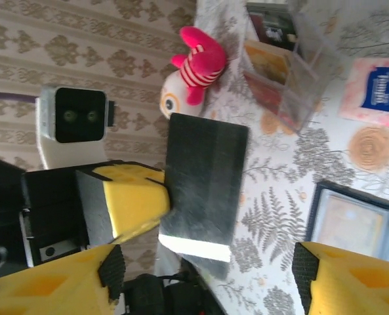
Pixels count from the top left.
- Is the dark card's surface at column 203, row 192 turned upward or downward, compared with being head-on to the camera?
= downward
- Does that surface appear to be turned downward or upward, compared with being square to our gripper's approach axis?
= upward
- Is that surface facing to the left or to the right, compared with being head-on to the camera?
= to the left
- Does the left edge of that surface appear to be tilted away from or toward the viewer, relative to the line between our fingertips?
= away from the viewer
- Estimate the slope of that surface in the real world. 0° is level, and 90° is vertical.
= 30°
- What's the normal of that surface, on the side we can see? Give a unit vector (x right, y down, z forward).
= (-0.61, 0.12, -0.79)
